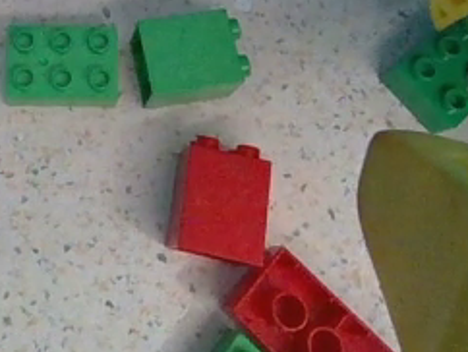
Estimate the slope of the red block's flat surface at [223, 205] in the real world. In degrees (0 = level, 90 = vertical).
4 deg
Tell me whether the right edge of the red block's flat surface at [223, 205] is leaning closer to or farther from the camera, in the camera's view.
Farther
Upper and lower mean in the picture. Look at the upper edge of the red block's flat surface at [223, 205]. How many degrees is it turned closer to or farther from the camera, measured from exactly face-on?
0 deg
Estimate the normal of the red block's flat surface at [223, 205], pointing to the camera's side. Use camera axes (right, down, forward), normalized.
[0.19, -0.04, -0.98]
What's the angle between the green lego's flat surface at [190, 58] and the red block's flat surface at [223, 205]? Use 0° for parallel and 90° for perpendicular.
3 deg
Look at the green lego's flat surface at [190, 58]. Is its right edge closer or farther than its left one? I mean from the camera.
Farther
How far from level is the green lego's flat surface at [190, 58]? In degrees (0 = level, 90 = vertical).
0 deg
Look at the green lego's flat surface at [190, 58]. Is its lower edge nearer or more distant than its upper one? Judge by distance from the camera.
Nearer
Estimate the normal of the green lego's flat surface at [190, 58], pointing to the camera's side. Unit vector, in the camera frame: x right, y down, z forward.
[0.22, -0.09, -0.97]
